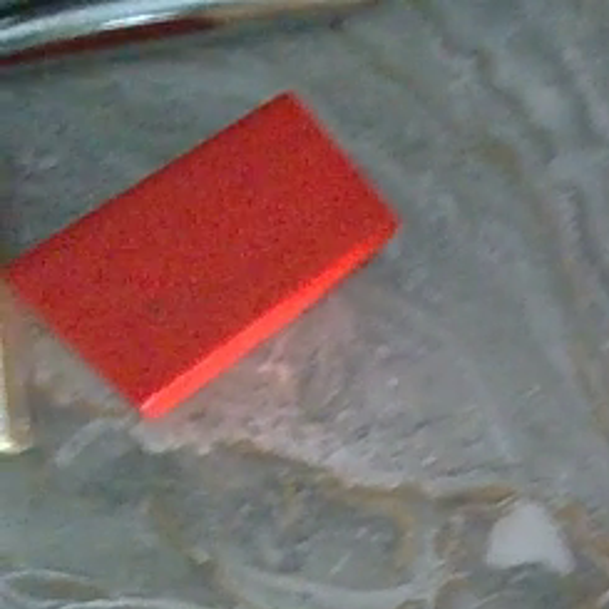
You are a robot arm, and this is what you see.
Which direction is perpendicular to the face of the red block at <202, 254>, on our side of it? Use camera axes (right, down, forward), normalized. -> x=0.11, y=-0.18, z=-0.98
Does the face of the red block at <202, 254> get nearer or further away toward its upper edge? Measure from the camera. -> further away
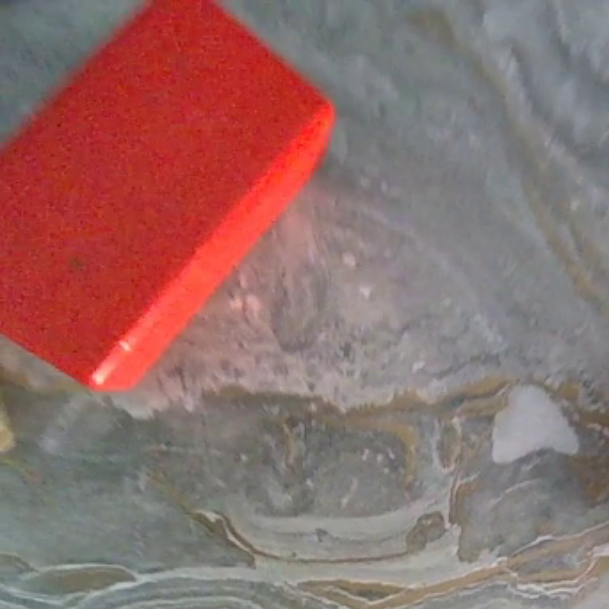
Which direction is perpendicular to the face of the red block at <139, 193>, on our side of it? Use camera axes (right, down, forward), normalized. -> x=0.05, y=-0.11, z=-0.99
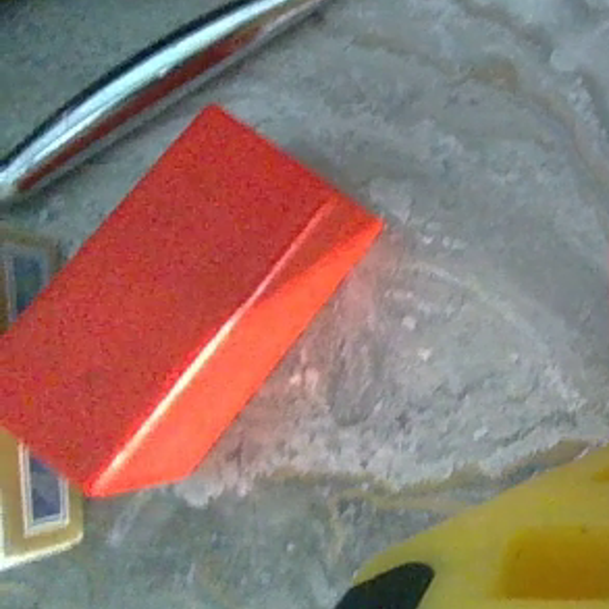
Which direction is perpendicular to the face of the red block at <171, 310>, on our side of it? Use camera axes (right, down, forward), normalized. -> x=-0.35, y=-0.10, z=-0.93
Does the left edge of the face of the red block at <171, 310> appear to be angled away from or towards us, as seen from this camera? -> away from us
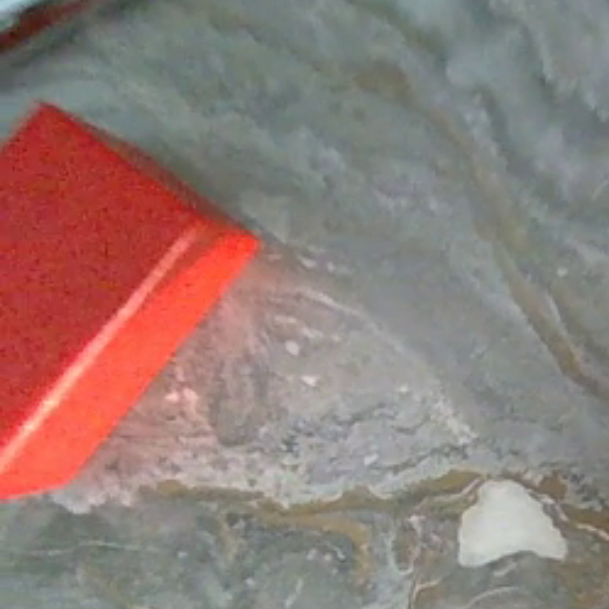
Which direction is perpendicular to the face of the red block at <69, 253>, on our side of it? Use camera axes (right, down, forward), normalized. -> x=-0.24, y=-0.05, z=-0.97
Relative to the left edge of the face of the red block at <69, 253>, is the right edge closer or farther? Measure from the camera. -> closer
